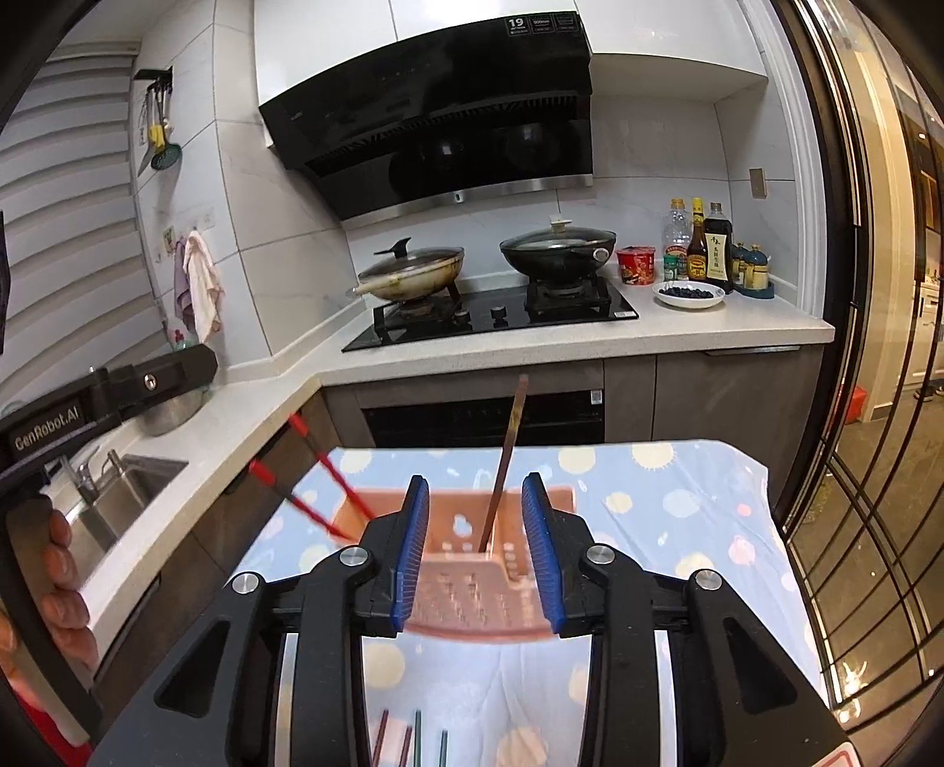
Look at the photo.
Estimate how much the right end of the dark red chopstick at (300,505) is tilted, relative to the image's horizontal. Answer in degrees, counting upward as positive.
-38
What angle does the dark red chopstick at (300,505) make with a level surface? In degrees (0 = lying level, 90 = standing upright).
68°
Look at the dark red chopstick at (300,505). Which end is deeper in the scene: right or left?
The right end
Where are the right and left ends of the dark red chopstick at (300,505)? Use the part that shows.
(353,544) and (249,462)
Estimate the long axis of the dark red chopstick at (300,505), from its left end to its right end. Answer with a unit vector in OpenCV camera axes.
(0.52, 0.71, 0.49)
